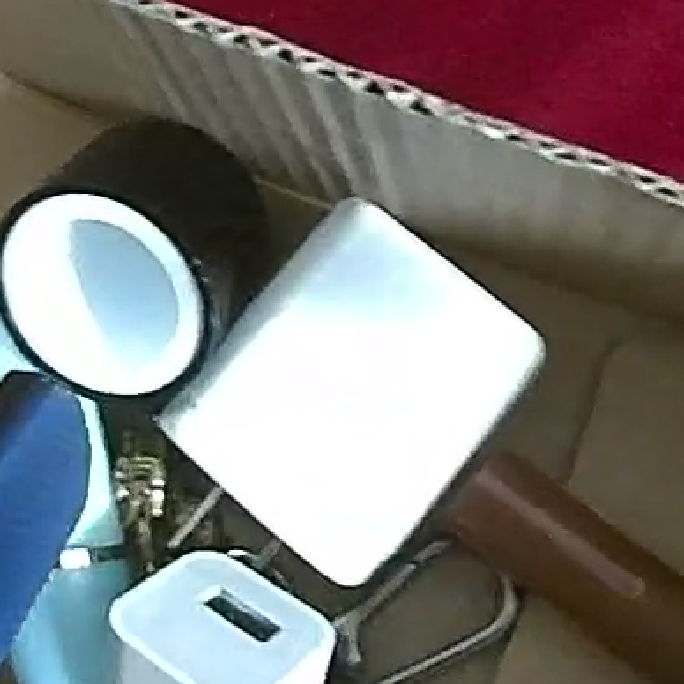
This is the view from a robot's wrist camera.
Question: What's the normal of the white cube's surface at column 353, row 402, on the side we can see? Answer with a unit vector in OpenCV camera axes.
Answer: x=-0.04, y=-0.01, z=-1.00

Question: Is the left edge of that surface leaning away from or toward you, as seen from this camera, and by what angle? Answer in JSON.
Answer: {"direction": "away", "degrees": 1}

